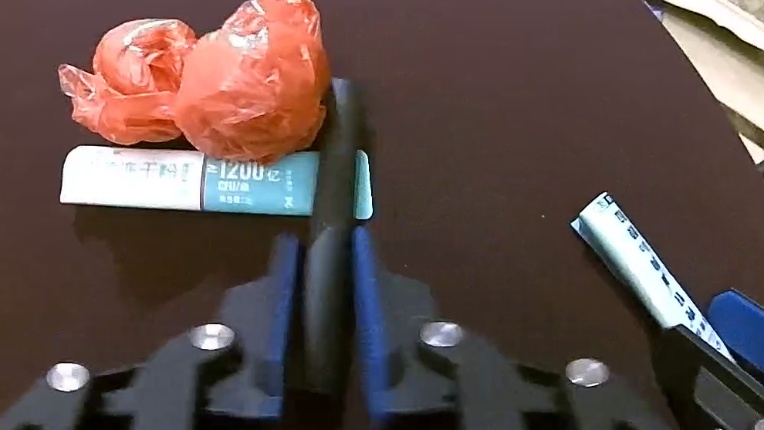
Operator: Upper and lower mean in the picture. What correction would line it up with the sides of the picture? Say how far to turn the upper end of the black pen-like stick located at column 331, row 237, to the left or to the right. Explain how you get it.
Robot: Ends: upper column 347, row 79; lower column 315, row 394
Result: Turn it 6° to the left.
